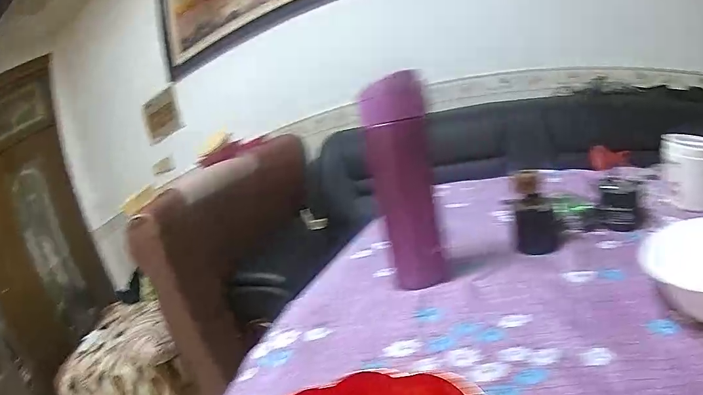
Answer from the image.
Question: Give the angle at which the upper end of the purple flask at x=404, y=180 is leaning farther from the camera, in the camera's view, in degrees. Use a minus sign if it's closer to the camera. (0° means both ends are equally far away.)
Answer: -6

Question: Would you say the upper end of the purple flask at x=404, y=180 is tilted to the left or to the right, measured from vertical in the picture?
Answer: left

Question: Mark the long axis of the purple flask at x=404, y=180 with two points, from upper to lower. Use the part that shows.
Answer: x=390, y=72 and x=421, y=288

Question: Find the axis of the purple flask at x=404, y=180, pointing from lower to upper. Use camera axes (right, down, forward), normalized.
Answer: (-0.20, -0.97, -0.12)

